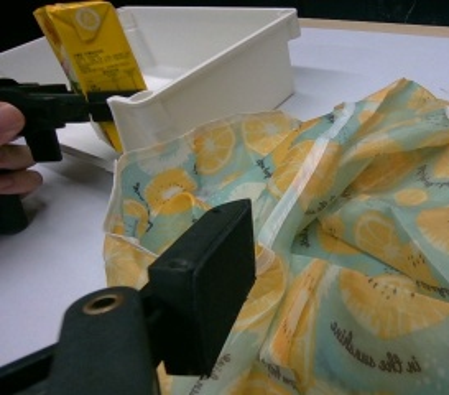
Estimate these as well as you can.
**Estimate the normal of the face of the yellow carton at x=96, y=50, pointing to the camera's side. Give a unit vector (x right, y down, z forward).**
[0.34, 0.33, -0.88]

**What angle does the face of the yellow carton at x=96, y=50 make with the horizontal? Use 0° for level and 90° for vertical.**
80 deg.

